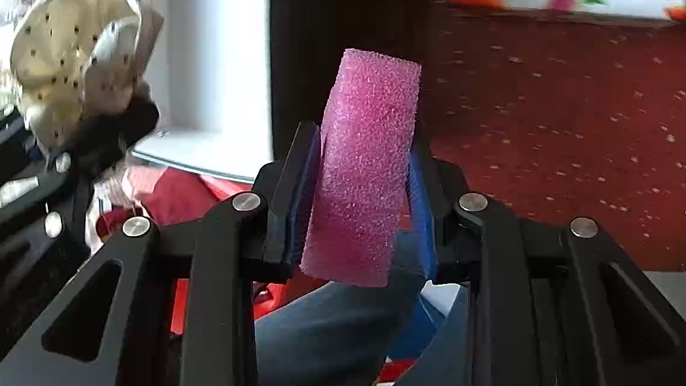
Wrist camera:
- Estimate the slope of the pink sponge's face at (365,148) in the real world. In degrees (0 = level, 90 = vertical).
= 29°
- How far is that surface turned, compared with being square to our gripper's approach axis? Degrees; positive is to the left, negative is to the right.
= 0
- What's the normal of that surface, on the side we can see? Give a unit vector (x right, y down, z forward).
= (-0.04, 0.05, -1.00)
